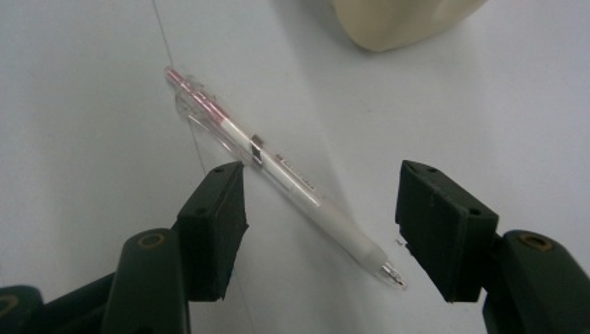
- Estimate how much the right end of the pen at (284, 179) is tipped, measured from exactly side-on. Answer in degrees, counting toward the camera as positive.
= 3
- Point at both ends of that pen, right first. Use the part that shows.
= (407, 284) and (161, 73)
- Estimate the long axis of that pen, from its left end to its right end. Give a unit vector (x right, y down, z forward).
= [0.76, 0.65, -0.05]
